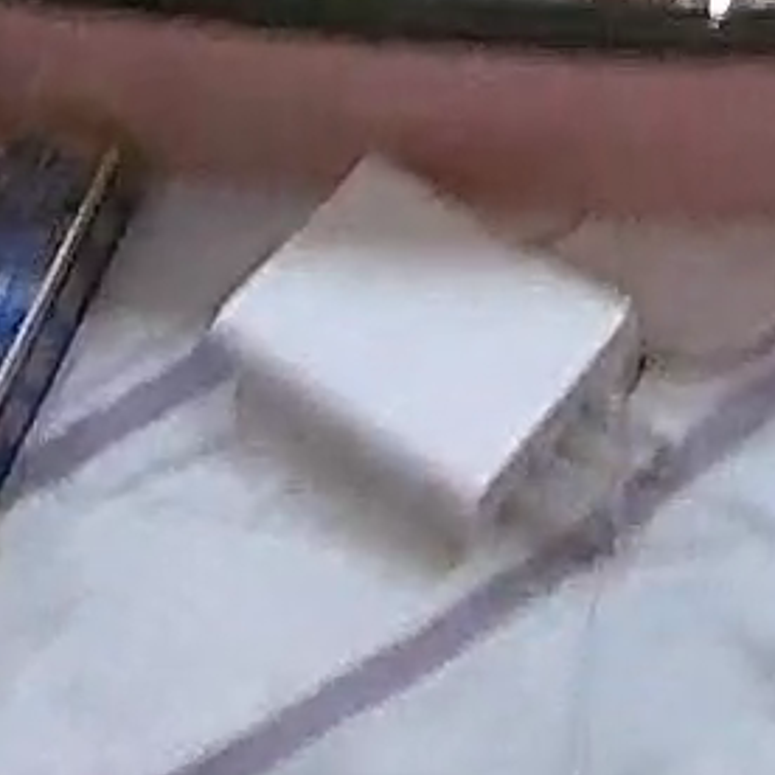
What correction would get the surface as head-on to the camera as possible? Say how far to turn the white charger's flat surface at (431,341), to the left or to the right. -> turn it 6° right
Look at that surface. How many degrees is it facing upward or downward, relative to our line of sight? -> 24° up
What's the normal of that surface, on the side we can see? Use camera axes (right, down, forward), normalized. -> x=-0.11, y=-0.38, z=-0.92
